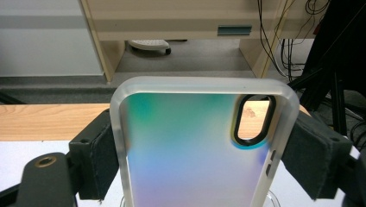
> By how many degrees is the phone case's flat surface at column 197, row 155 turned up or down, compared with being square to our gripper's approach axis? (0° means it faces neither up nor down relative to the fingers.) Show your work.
Normal (right, down, forward): [0.08, 0.44, -0.89]
Fingers: [-0.01, -0.31, 0.95]
Result: down by 8 degrees
